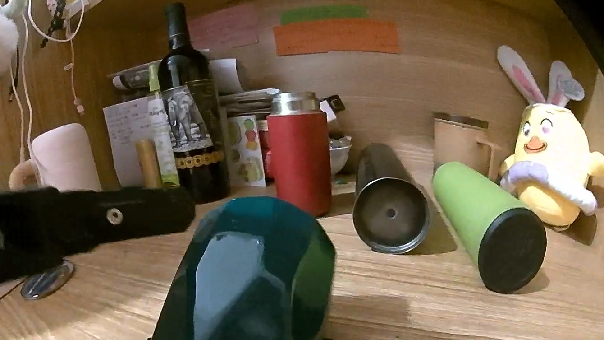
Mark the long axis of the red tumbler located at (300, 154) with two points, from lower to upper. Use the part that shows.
(307, 216) and (290, 92)
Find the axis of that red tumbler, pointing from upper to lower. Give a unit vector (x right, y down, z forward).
x=0.10, y=0.97, z=0.21
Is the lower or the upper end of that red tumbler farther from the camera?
lower
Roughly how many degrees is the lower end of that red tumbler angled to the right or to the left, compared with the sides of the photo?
8° right
